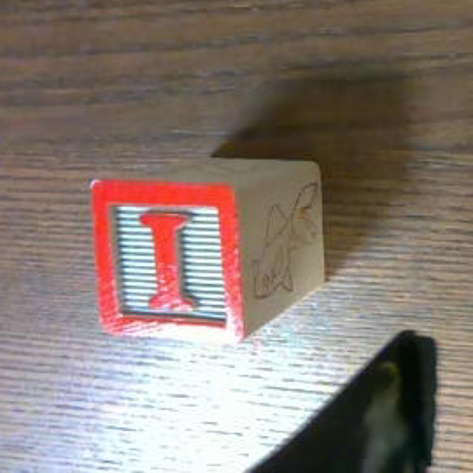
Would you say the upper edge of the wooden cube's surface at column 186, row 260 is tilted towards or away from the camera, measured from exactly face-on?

towards

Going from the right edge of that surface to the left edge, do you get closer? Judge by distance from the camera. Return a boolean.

false

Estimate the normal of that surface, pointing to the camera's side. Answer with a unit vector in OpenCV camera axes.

(-0.60, 0.25, -0.76)

